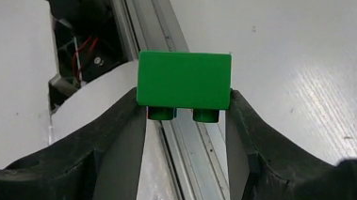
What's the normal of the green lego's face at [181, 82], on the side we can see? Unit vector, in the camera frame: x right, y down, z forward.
(-0.07, -0.05, -1.00)
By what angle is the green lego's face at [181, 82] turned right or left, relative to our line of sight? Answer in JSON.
{"direction": "left", "degrees": 4}
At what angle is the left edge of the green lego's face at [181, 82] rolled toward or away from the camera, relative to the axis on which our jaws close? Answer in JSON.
{"direction": "away", "degrees": 1}
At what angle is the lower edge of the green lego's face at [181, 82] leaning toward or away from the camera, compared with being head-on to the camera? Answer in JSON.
{"direction": "toward", "degrees": 6}
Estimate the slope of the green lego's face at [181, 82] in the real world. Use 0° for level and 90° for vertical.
32°
